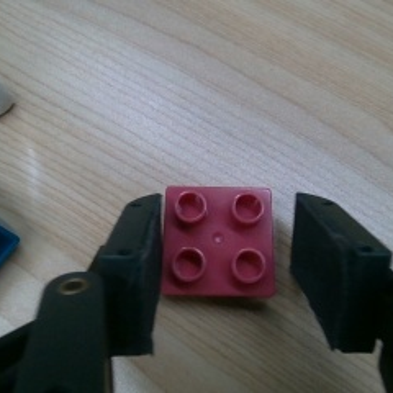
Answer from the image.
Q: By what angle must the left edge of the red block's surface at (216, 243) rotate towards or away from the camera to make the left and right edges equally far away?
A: 0°.
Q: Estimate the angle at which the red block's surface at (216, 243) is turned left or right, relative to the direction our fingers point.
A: Left by 4°.
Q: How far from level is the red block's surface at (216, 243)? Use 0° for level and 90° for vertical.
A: 4°.
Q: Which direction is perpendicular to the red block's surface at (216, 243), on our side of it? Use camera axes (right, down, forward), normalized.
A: [-0.05, -0.26, -0.96]
